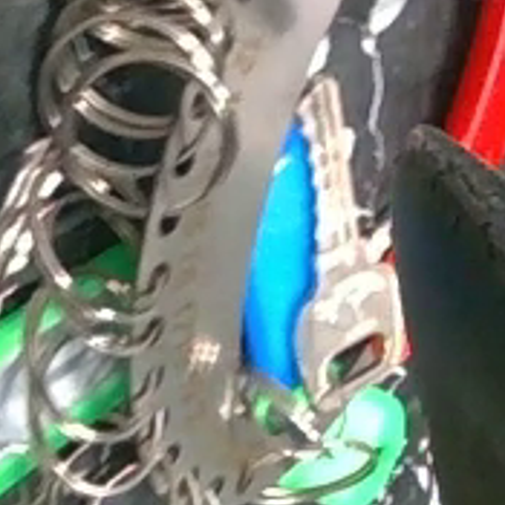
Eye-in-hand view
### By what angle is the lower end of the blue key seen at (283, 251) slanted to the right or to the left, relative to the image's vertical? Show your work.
Ends: lower (262, 381); upper (303, 126)
Result: left by 9 deg

